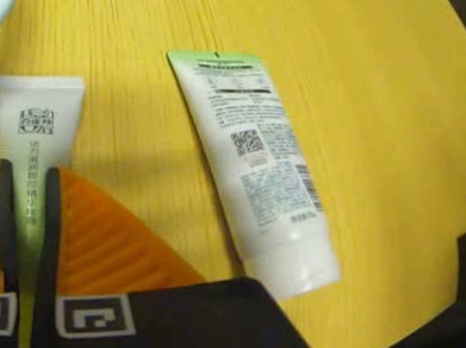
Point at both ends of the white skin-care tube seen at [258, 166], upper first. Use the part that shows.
[206, 36] and [295, 296]
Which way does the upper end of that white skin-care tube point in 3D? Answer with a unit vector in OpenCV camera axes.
[-0.28, -0.90, 0.32]
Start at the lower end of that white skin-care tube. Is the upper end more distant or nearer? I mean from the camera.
more distant
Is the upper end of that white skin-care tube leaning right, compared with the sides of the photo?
nope
